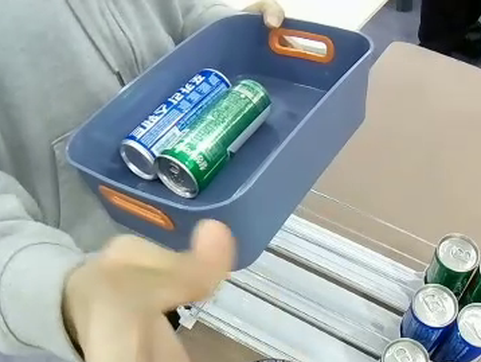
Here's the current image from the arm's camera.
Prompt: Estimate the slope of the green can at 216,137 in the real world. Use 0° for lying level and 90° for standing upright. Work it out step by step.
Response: Ends: upper 264,88; lower 169,188
Axis, lower to upper (right, down, forward): (0.57, -0.67, 0.46)
Up: (-0.12, -0.64, -0.76)
Result: 0 degrees

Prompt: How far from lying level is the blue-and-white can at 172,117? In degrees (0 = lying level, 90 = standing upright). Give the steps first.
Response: Ends: left 125,164; right 221,72
Axis, right to left (right, down, forward): (-0.57, 0.67, -0.48)
Up: (-0.12, -0.64, -0.76)
Result: 0 degrees

